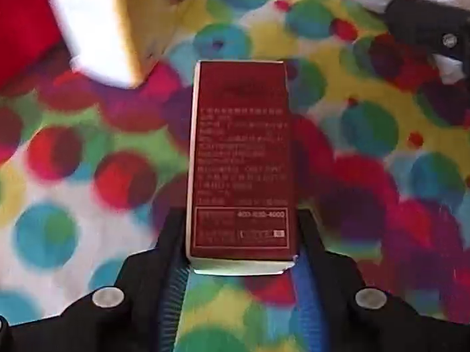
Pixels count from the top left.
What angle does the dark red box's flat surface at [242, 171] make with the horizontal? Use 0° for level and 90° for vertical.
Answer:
2 deg
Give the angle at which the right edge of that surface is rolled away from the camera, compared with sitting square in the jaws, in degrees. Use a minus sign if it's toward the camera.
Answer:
1
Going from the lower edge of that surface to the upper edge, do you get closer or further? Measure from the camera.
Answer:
further
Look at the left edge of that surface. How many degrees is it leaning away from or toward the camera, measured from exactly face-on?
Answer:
toward by 2 deg
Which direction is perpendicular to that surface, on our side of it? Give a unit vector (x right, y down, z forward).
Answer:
(0.02, -0.35, -0.94)
